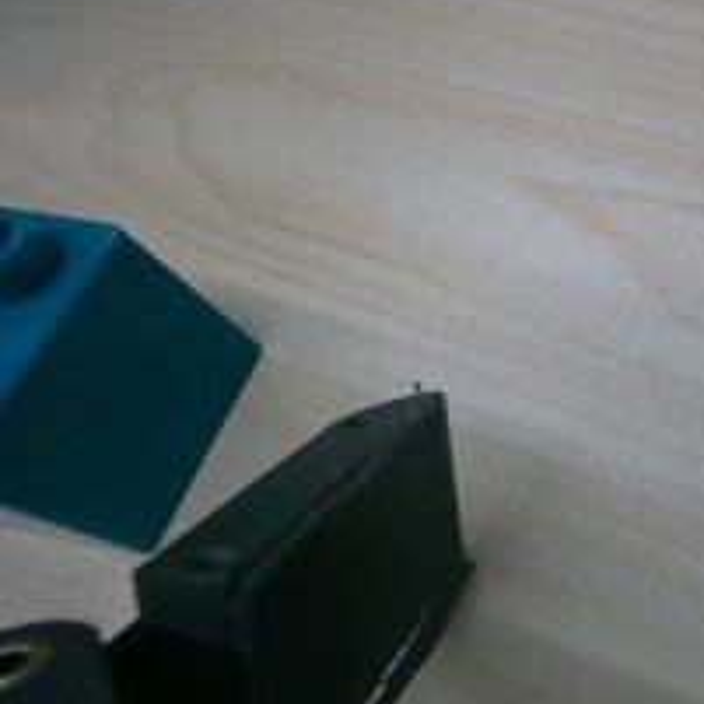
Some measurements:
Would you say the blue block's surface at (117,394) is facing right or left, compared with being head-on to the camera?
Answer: Right
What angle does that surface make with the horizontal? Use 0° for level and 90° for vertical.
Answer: 88 deg
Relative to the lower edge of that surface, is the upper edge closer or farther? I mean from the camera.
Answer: Closer
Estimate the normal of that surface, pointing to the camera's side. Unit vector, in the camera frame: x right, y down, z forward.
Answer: (0.84, 0.17, -0.51)
